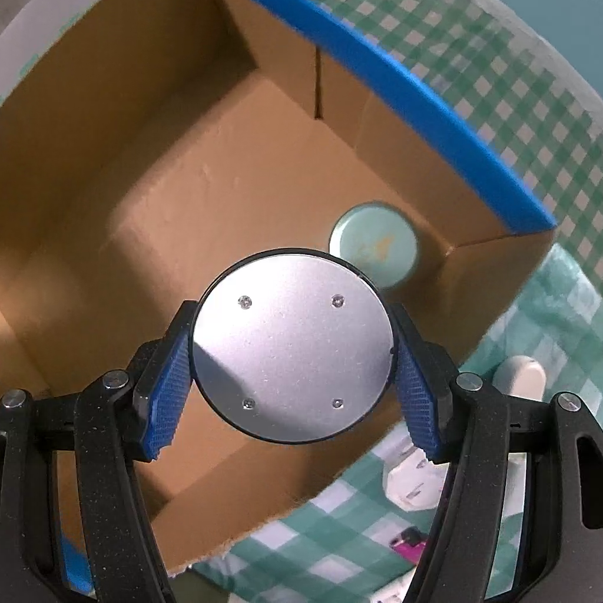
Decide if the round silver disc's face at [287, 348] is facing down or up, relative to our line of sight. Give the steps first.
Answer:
Normal (right, down, forward): (0.01, 0.12, -0.99)
Result: Down
